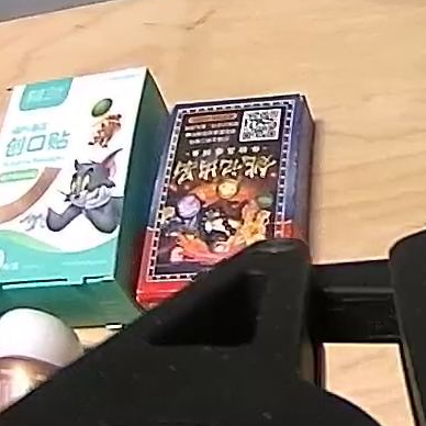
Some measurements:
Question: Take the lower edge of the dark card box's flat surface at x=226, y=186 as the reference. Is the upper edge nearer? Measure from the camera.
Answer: No

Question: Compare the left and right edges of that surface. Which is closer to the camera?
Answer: The right edge

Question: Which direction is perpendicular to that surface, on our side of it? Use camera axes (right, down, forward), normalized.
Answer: (-0.32, -0.59, -0.74)

